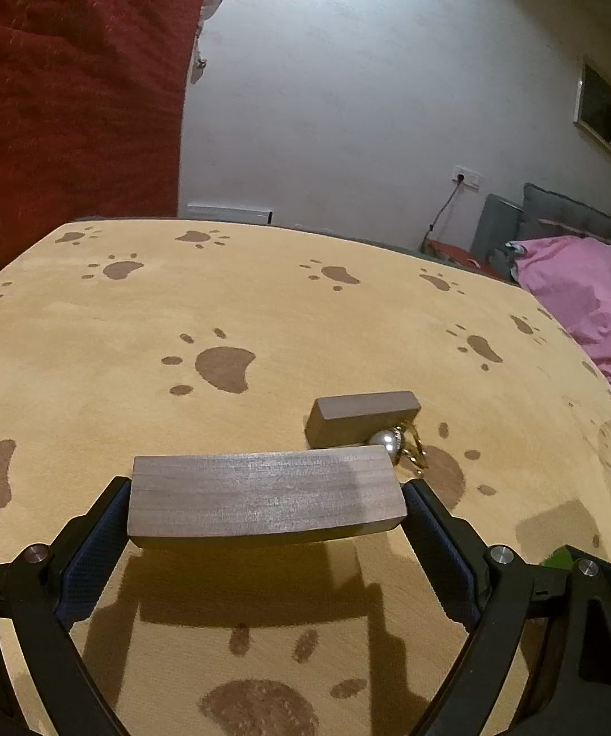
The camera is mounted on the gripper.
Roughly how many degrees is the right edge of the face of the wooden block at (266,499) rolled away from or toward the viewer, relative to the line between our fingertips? away from the viewer by 2 degrees
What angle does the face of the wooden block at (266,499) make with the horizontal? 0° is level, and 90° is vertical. 7 degrees
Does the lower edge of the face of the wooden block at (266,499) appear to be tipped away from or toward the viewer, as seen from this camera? toward the viewer
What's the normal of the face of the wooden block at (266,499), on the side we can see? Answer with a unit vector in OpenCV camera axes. x=0.13, y=-0.71, z=-0.69
